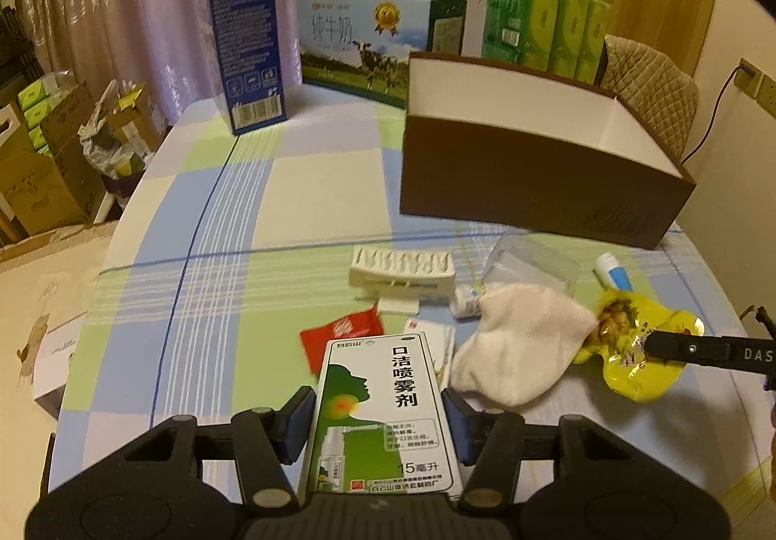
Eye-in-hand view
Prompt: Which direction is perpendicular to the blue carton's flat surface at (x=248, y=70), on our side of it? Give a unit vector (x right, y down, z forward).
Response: [0.52, 0.67, -0.53]

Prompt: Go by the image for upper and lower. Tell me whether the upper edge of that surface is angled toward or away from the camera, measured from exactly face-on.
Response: toward

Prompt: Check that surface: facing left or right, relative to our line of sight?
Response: right

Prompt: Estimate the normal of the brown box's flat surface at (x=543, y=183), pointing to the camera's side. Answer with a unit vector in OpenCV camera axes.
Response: [-0.07, 0.77, -0.64]

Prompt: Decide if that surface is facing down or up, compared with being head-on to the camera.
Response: down

